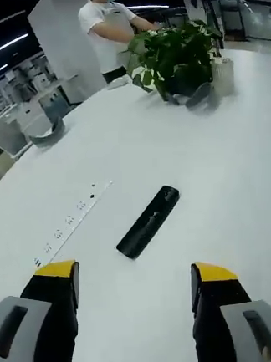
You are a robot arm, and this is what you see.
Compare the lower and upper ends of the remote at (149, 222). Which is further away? Upper
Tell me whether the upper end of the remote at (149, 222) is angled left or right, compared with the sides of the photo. Right
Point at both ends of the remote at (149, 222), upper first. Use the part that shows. (173, 186) and (125, 256)
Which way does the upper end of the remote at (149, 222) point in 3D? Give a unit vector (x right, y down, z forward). (0.57, -0.73, 0.37)
